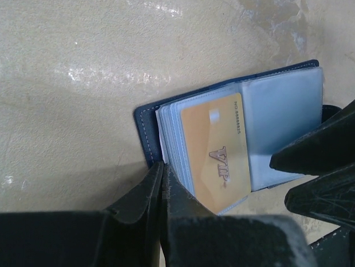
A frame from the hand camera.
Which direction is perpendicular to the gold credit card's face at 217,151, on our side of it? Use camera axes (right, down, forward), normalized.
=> (0.51, 0.13, -0.85)
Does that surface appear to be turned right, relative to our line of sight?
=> yes
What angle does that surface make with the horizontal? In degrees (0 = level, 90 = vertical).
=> 1°
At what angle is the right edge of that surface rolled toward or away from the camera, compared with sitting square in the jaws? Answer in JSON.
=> {"direction": "away", "degrees": 29}
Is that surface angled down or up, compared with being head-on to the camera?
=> down
